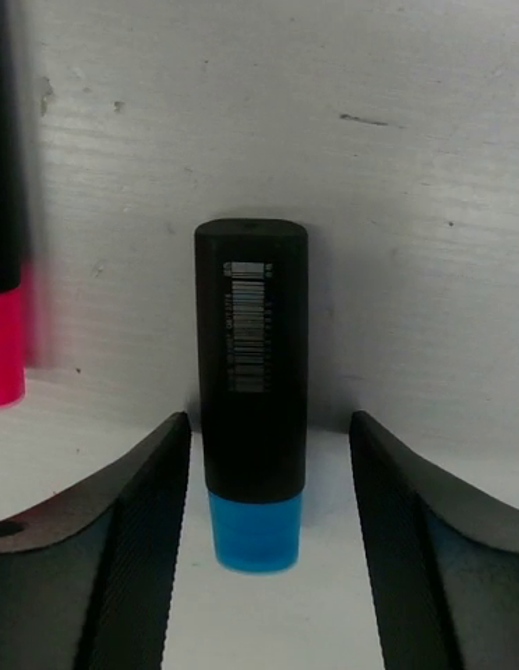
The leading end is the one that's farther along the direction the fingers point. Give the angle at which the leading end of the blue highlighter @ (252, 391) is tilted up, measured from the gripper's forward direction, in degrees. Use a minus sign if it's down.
70
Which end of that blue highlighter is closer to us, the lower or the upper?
Upper
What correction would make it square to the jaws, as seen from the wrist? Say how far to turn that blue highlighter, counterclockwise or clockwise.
Turn it counterclockwise by 1 degree
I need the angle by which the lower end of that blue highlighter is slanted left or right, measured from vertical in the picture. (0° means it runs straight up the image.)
0 degrees
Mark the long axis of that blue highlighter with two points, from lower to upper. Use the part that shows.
(252, 573) and (252, 219)
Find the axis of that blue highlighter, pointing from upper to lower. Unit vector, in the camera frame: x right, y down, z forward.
x=-0.01, y=0.87, z=0.49
